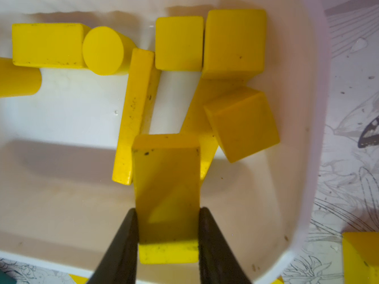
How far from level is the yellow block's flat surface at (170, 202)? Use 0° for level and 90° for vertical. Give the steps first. Normal (right, down, forward): (0.13, 0.32, -0.94)
Up: (-0.05, 0.29, -0.96)
Result: 10 deg
